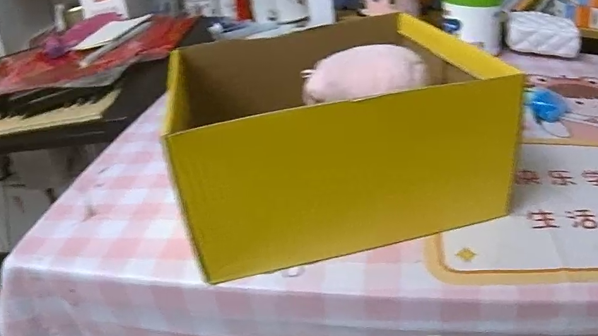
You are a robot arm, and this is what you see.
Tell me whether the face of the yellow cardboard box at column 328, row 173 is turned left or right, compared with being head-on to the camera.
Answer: Right
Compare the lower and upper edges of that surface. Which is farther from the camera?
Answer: The lower edge
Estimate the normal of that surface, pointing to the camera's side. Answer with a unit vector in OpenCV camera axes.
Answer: [0.21, 0.48, -0.85]
